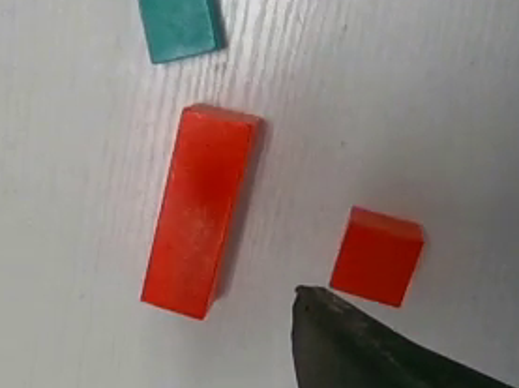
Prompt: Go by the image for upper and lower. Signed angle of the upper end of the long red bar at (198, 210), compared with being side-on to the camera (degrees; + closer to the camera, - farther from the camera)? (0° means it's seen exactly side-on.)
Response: 14

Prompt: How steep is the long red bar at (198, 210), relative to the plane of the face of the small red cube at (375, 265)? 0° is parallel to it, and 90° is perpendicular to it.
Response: 0°

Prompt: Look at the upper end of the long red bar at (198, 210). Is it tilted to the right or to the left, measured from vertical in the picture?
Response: right

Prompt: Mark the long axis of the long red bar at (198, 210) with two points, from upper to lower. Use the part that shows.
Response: (223, 107) and (173, 312)

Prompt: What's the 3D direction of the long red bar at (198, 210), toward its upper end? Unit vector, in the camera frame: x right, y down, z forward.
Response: (0.25, -0.95, -0.20)

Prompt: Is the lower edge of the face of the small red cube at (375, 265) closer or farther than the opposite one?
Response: farther

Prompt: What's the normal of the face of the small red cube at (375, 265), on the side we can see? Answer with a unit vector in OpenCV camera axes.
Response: (-0.15, 0.17, -0.97)

